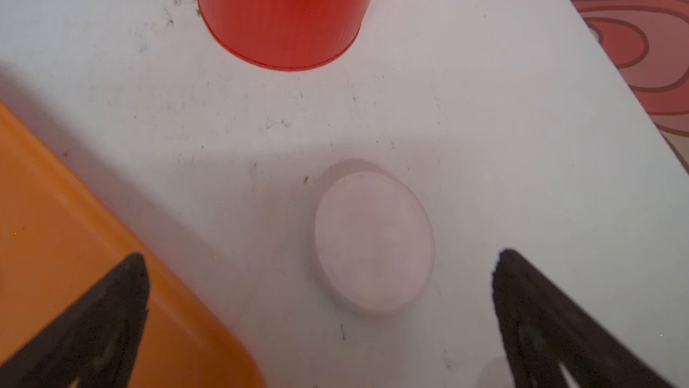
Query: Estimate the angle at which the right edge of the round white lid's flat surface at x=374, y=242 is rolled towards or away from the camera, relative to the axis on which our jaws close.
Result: away from the camera by 14 degrees
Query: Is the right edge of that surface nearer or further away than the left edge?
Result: further away
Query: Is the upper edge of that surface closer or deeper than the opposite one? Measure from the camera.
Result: deeper
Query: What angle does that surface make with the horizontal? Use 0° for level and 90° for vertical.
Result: 2 degrees
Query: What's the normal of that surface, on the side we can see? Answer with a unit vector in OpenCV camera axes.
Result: [0.28, -0.30, -0.91]
